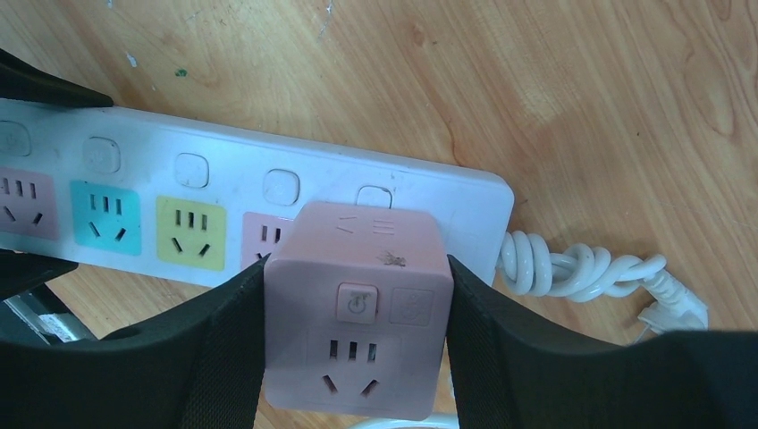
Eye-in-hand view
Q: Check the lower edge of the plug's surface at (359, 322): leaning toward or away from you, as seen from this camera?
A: away from me
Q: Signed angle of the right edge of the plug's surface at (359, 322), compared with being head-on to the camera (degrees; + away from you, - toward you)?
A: -4
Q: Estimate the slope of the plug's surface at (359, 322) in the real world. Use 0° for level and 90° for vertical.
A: 8°
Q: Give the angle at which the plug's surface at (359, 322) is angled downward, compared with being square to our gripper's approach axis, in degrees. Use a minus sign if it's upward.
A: -39
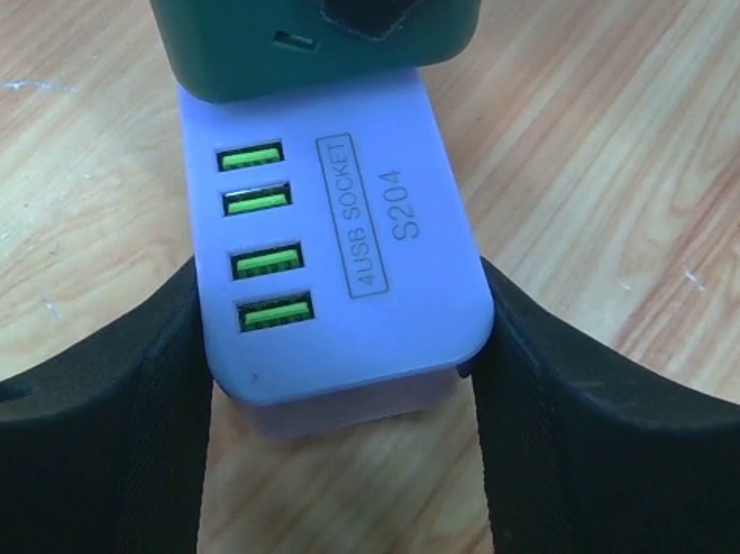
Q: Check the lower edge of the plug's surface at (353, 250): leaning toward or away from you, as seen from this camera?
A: toward me
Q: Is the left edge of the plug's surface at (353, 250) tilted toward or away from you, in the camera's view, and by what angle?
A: away from me by 2°
